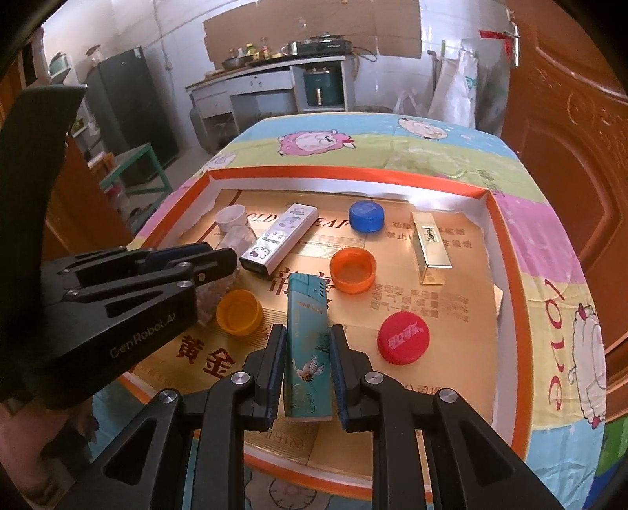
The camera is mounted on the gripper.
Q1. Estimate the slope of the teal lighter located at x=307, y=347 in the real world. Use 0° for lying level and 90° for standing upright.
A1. 1°

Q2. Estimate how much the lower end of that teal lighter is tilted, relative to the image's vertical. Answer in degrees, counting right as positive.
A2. -1

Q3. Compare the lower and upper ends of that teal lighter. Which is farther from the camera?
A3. The upper end

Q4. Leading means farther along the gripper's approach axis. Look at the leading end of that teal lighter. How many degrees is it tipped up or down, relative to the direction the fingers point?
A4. 41° up

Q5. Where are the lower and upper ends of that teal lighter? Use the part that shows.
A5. x=306, y=421 and x=308, y=273

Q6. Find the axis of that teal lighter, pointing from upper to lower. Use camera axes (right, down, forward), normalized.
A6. (0.00, 0.79, -0.61)

